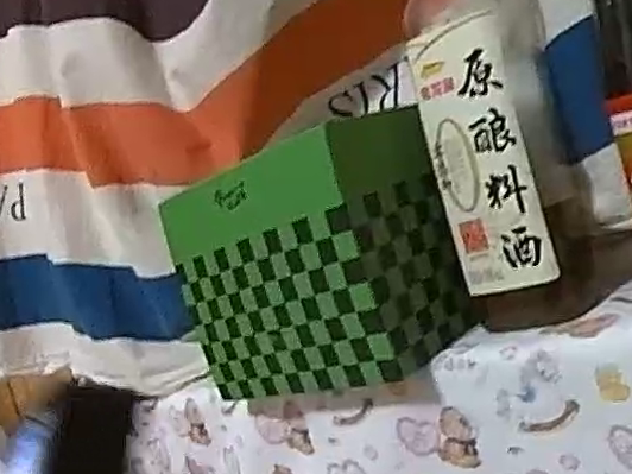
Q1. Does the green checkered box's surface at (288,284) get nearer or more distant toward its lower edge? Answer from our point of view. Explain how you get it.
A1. Normal (right, down, forward): [-0.67, 0.27, -0.69]
Result: more distant

